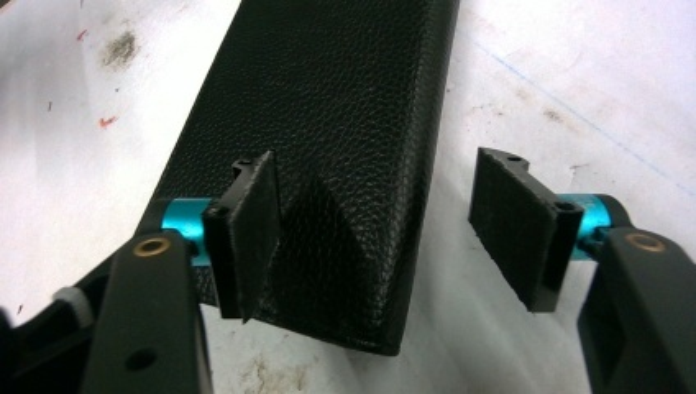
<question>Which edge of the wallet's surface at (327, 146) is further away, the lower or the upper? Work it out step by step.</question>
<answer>Normal (right, down, forward): [-0.34, -0.36, -0.87]
Result: The upper edge.</answer>
